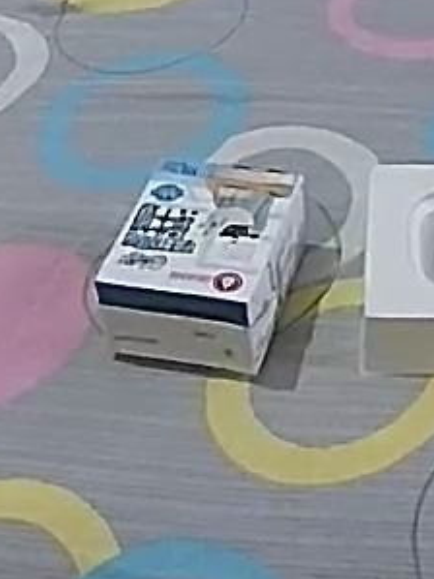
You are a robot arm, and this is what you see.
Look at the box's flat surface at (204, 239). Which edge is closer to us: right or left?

right

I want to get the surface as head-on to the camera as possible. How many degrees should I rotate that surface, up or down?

turn it down by 50°

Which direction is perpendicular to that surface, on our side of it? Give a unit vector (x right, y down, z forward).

x=-0.11, y=-0.73, z=-0.67

